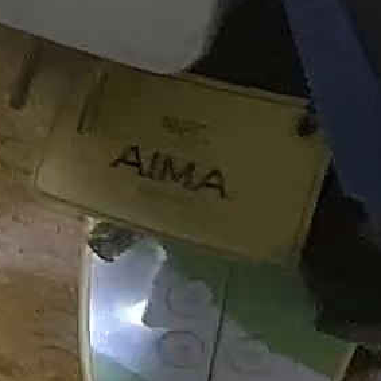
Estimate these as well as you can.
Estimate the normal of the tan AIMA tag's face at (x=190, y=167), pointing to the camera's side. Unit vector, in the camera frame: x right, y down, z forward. (-0.26, 0.15, -0.95)
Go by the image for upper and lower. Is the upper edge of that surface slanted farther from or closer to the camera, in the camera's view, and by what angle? 7° closer.
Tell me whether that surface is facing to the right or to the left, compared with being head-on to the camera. Left.
